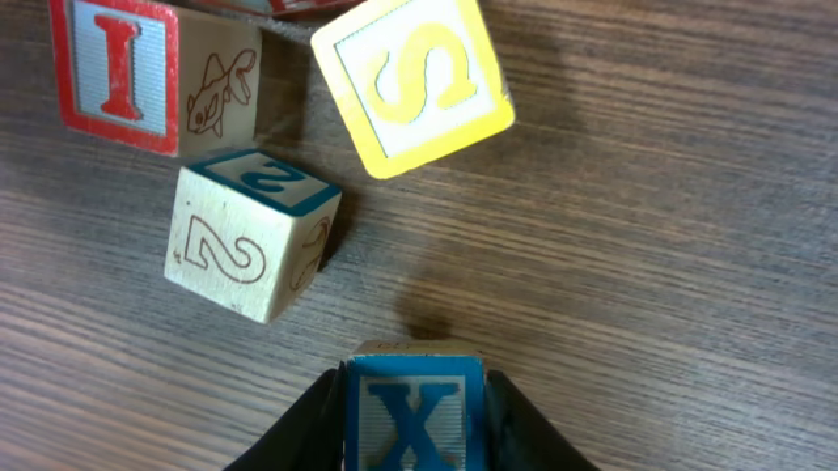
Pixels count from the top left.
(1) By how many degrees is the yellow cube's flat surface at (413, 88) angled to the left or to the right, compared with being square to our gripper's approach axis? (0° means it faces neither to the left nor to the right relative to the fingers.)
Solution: To the left by 12 deg.
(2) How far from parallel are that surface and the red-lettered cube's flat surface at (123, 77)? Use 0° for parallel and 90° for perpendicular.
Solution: 2 deg.
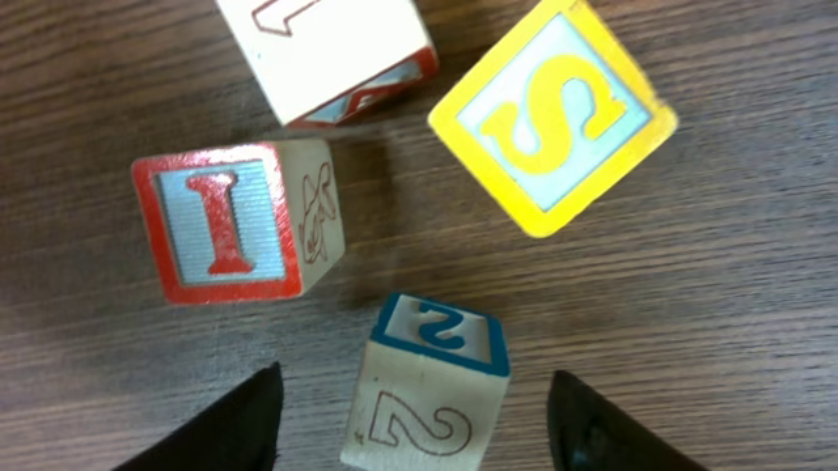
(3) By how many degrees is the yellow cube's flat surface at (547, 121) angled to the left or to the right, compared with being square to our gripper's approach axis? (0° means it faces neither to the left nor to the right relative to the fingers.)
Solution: To the left by 7 deg.
